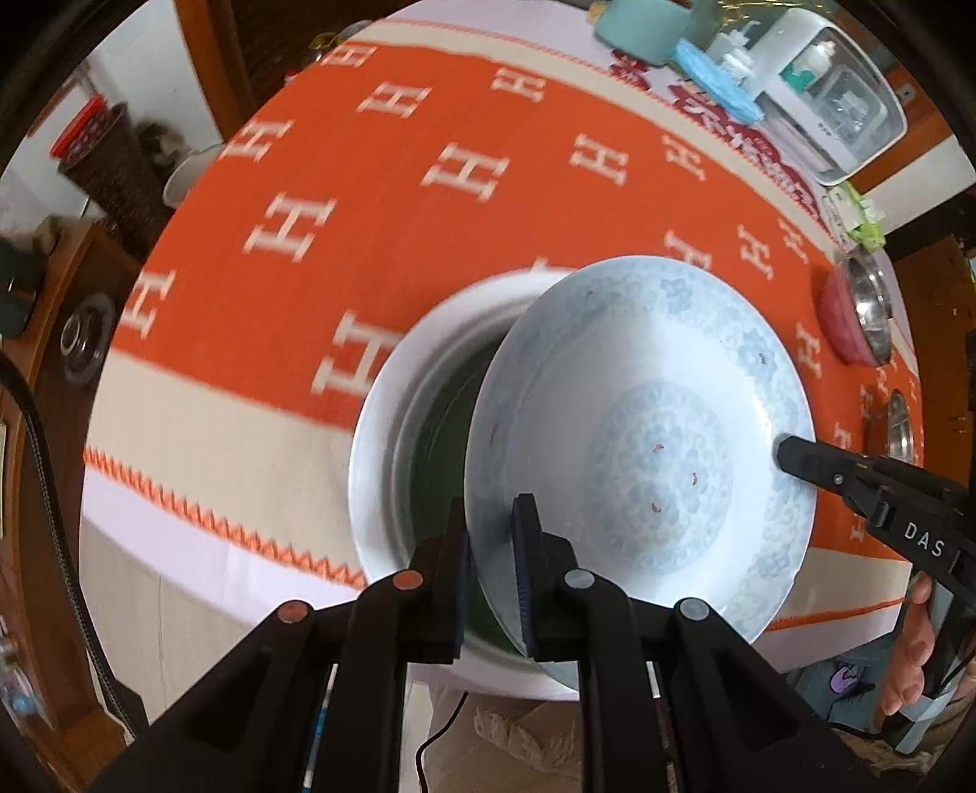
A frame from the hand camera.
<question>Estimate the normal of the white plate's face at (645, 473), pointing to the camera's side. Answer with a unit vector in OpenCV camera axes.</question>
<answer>(0.18, -0.18, -0.97)</answer>
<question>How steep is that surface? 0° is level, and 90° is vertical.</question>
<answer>2°</answer>
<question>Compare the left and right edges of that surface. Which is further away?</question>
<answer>Right</answer>
